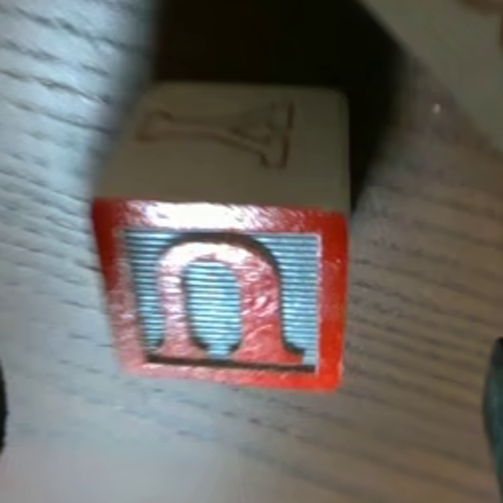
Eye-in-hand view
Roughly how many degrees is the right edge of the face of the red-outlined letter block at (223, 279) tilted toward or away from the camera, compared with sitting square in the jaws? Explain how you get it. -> Normal (right, down, forward): x=-0.11, y=0.63, z=-0.77
Line between the fingertips: x=1.00, y=0.00, z=0.02
Result: Toward the camera by 7 deg
